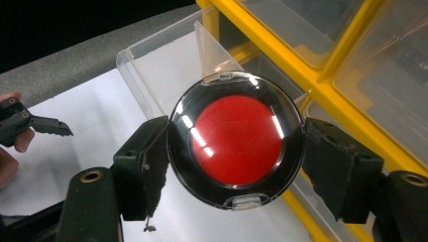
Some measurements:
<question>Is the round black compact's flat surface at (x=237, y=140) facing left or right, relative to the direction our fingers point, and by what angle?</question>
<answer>2 degrees left.</answer>
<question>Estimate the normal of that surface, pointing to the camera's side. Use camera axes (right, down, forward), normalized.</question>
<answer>x=-0.02, y=-0.06, z=-1.00</answer>
